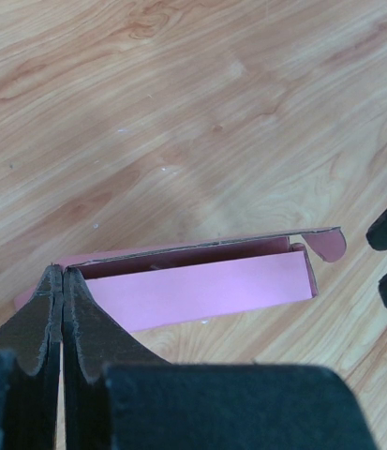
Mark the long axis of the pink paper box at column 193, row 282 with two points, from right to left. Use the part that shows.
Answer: column 351, row 264 and column 61, row 297
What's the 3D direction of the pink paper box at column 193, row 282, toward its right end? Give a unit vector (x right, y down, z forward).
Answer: x=0.82, y=-0.05, z=0.56
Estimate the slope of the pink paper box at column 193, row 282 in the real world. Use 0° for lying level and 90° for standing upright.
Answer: 0 degrees
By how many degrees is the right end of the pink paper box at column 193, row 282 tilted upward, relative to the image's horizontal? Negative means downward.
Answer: 7
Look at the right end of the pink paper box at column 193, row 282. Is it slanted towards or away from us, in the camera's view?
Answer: away
